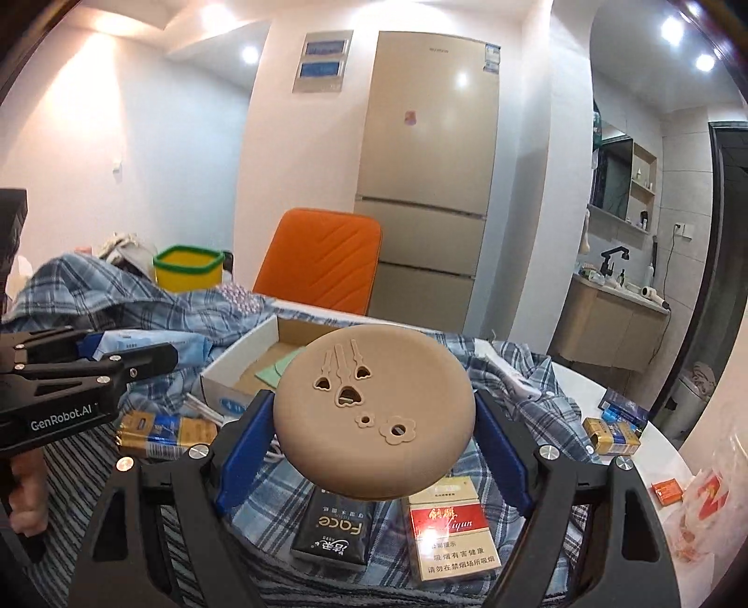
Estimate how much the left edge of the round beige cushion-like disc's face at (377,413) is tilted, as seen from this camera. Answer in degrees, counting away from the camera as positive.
1

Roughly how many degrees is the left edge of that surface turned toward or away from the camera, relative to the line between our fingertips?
Away by 2°.

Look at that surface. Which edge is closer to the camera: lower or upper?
Lower.

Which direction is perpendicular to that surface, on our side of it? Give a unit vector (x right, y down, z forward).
[-0.03, -0.81, -0.59]

